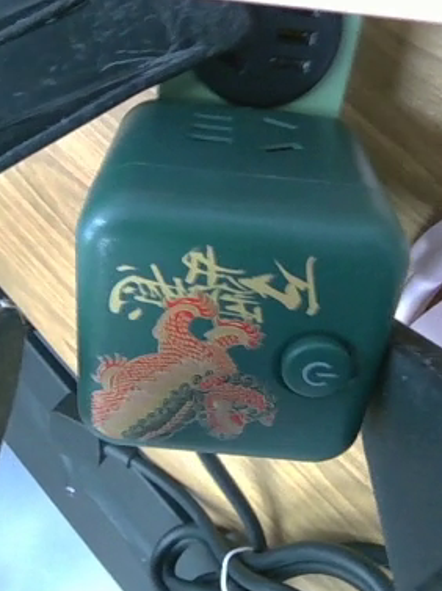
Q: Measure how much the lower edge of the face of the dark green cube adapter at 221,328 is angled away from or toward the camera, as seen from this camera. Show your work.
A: Normal (right, down, forward): (-0.03, 0.52, -0.85)
Result: Away from the camera by 35 deg
